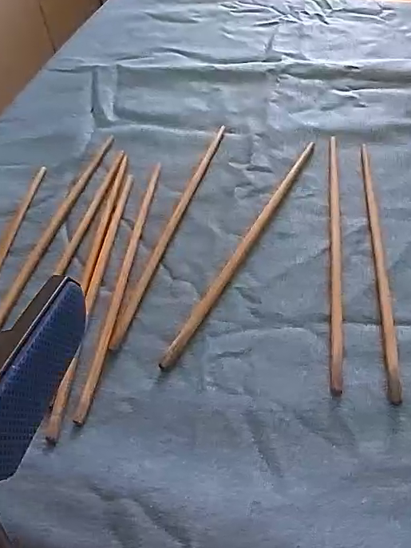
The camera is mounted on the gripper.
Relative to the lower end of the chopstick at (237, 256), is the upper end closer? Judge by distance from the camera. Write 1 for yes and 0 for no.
0

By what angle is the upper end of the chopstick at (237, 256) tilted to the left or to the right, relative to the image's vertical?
Right by 34°

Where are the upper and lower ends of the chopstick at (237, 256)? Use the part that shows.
(313, 143) and (161, 369)

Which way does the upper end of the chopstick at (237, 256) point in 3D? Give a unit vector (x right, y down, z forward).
(0.52, -0.75, 0.41)

